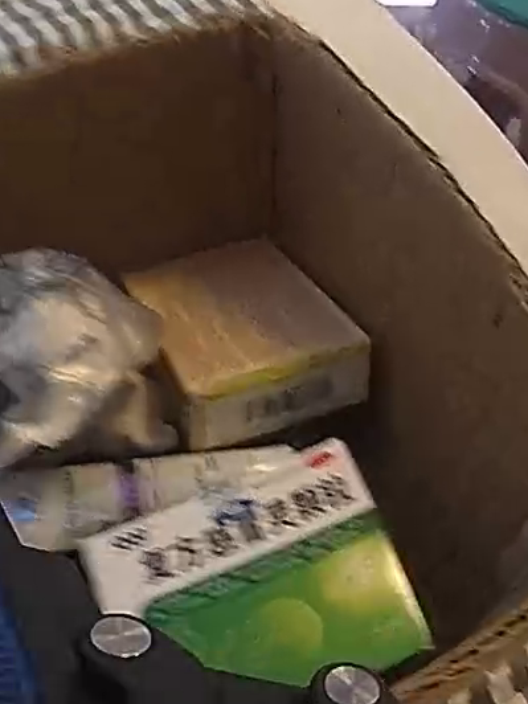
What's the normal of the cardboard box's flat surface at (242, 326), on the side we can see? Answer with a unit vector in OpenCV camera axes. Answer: (-0.04, -0.82, -0.57)
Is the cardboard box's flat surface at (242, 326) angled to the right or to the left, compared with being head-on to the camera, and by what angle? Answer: Left by 6°
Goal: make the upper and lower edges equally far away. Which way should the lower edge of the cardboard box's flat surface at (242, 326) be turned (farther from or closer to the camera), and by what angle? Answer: Turn it farther from the camera by 57°
